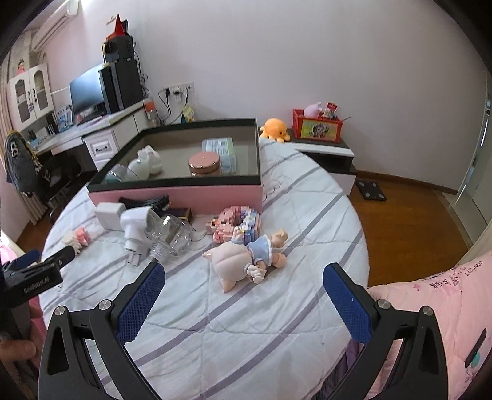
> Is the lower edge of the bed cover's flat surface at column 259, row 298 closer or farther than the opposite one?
Closer
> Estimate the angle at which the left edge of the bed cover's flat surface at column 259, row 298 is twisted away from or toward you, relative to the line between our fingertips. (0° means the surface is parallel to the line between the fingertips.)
Away by 3°
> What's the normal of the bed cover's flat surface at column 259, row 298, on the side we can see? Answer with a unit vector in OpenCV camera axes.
x=-0.03, y=-0.76, z=-0.65
